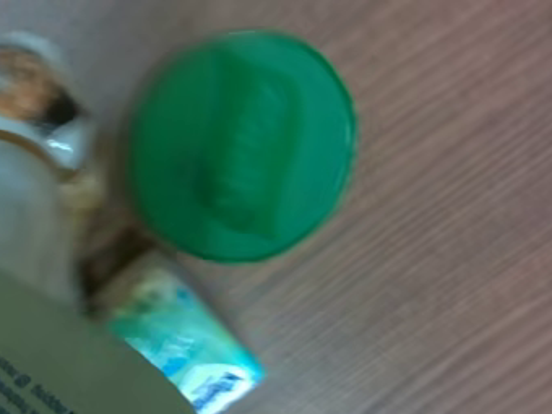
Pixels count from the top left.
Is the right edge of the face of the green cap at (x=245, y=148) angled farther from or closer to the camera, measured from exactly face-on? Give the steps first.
Normal (right, down, forward): [0.38, 0.16, -0.91]
Result: farther from the camera
